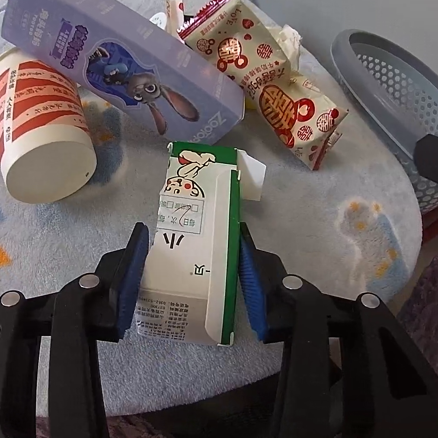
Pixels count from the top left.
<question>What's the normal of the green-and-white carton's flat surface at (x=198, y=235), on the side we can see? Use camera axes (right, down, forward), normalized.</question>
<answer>[0.06, -0.45, -0.89]</answer>
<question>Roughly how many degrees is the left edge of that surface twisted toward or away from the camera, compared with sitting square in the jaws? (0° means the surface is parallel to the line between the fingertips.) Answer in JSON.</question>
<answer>{"direction": "away", "degrees": 3}</answer>
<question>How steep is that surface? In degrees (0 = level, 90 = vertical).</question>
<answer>6 degrees</answer>
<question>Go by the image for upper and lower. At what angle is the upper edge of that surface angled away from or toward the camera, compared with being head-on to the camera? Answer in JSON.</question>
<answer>{"direction": "away", "degrees": 23}</answer>
